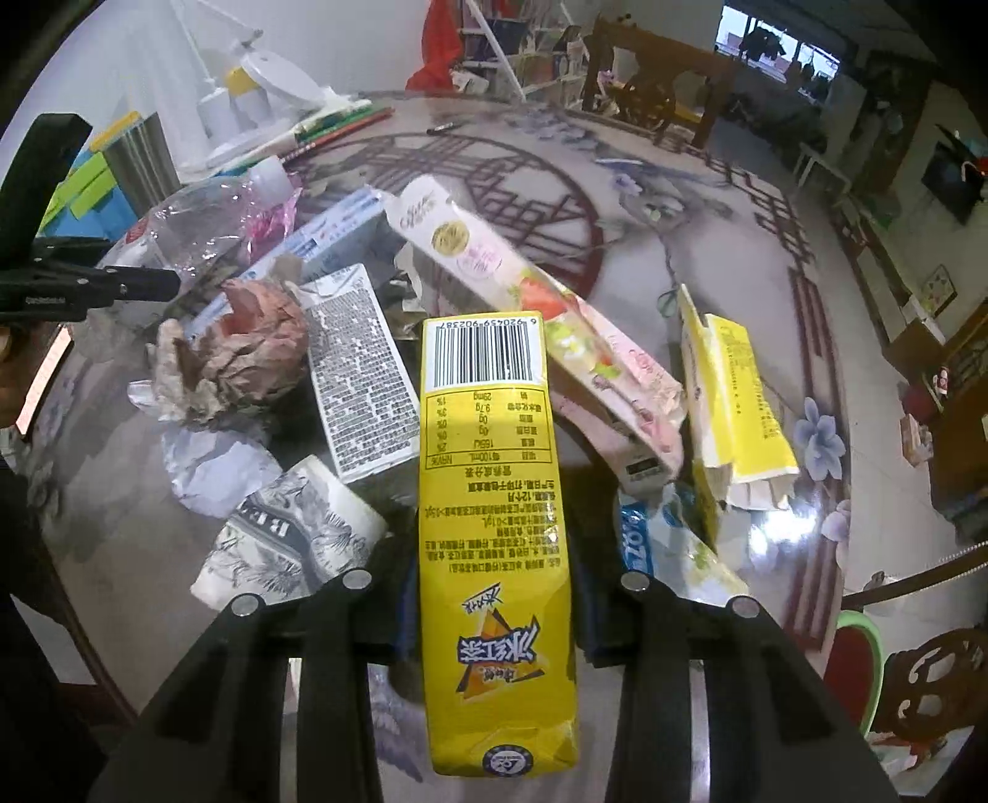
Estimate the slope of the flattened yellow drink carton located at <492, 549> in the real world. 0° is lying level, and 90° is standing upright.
6 deg
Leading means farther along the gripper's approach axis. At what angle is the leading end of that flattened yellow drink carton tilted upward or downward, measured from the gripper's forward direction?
53 deg upward
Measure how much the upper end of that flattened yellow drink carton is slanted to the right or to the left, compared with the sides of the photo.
3 deg to the left
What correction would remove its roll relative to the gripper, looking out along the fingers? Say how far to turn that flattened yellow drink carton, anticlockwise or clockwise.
Turn it 3 deg clockwise
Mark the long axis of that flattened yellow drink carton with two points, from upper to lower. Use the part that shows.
<482, 313> and <503, 778>
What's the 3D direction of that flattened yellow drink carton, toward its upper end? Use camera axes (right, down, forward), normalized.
(-0.04, -0.91, 0.41)
